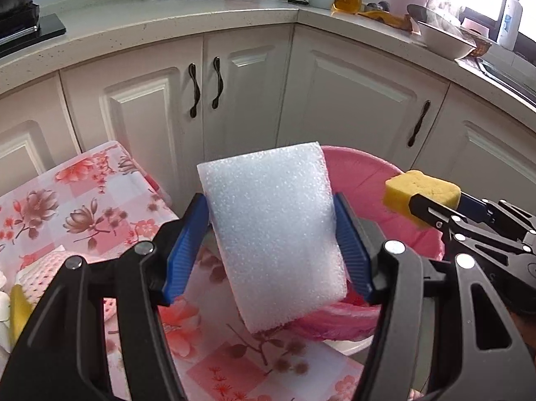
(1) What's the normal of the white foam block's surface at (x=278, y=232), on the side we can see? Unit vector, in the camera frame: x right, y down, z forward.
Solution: (0.07, 0.05, -1.00)
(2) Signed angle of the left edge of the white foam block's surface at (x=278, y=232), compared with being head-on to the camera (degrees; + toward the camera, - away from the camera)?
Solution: 6
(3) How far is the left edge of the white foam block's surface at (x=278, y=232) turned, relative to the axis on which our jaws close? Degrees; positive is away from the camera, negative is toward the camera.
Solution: -3
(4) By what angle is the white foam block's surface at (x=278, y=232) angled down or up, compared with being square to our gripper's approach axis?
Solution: Up by 27 degrees
